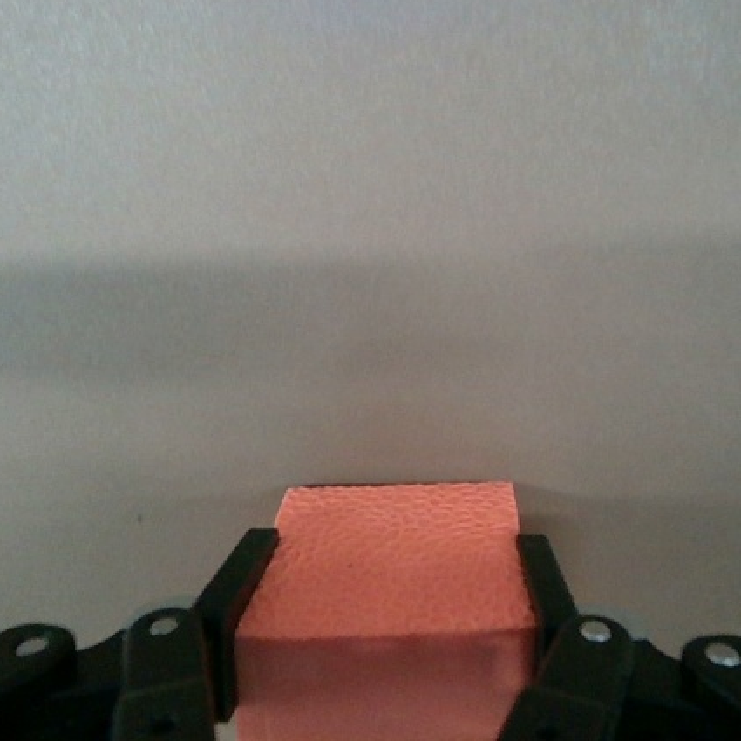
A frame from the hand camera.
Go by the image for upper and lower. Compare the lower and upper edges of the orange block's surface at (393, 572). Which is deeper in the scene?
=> The upper edge.
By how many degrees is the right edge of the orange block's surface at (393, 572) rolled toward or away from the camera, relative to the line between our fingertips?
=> 0 degrees.
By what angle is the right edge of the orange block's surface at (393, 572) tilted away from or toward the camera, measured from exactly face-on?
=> Toward the camera by 4 degrees.
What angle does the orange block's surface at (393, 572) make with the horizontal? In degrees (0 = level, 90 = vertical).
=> 87 degrees.
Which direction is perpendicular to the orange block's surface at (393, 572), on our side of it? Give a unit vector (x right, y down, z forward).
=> [-0.05, -0.94, -0.35]
